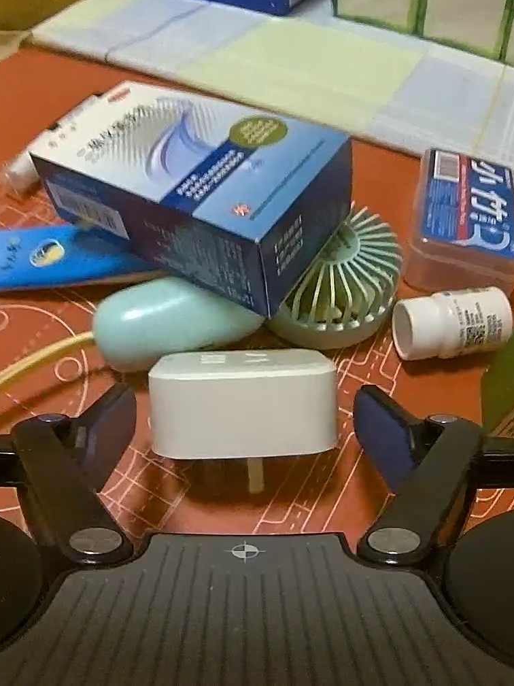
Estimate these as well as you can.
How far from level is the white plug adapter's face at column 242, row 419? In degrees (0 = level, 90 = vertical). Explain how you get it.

Normal (right, down, forward): (0.07, 0.09, -0.99)
Up: (0.02, -0.53, -0.85)
Result: 37 degrees

